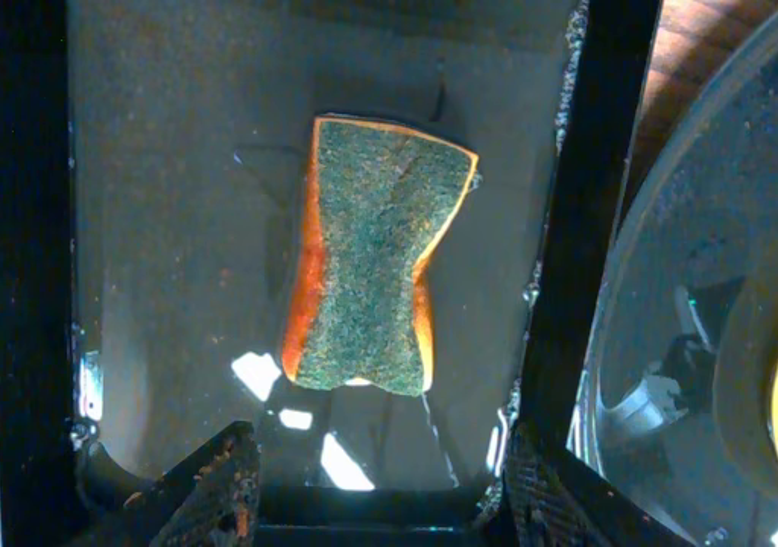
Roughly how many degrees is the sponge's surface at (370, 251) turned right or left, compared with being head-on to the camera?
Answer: right by 5°
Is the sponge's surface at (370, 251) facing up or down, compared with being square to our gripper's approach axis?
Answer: up
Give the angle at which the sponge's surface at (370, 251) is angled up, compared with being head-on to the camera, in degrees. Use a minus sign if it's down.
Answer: -8
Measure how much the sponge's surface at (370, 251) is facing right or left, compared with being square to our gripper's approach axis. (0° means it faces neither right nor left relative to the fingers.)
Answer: right by 7°
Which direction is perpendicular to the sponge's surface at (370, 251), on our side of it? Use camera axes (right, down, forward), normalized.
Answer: [0.13, 0.19, -0.97]
